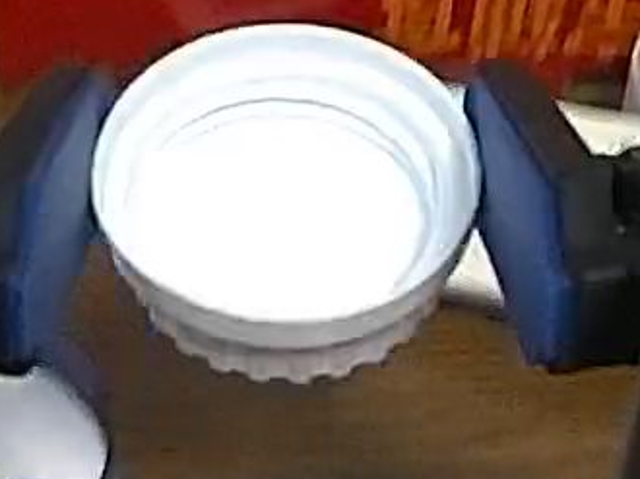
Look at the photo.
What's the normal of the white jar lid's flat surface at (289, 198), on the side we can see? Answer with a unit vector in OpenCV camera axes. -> (0.03, -0.48, -0.88)
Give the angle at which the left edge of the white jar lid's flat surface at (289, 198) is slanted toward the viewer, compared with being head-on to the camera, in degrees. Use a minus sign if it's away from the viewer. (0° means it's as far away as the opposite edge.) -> 1
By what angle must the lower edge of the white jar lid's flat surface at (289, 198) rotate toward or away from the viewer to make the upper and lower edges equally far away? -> turn it away from the viewer by 30 degrees
